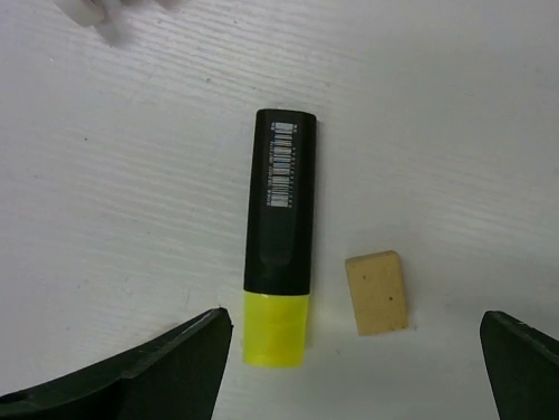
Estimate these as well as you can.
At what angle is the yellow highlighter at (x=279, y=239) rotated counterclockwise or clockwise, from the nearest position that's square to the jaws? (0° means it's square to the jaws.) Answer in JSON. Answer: {"direction": "CW", "degrees": 7}
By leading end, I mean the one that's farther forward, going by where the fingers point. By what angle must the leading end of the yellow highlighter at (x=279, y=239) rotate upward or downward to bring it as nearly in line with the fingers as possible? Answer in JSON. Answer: {"turn": "down", "degrees": 49}
